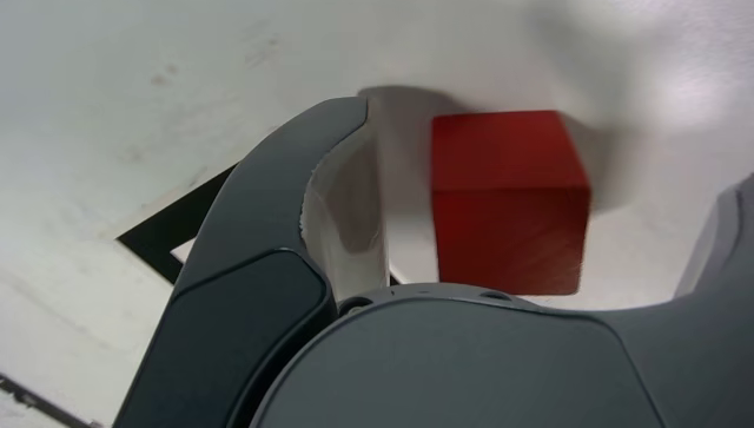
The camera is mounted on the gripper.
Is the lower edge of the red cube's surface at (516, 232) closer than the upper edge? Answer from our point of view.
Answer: nope
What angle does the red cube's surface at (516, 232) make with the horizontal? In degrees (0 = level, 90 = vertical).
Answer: 5°
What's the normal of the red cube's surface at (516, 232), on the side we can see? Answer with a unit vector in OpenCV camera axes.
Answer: x=-0.09, y=0.58, z=-0.81
